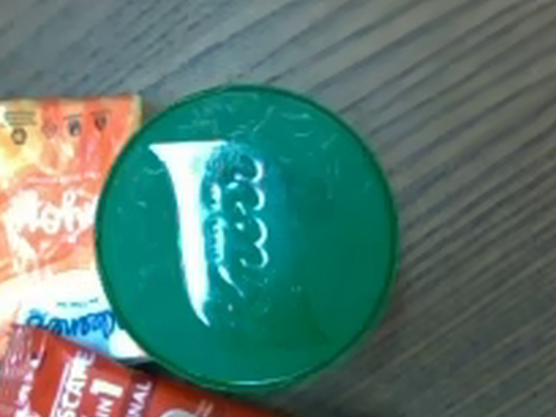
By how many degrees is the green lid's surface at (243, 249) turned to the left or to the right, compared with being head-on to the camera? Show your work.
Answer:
Normal (right, down, forward): x=-0.07, y=0.02, z=-1.00
Result: 6 degrees to the left.
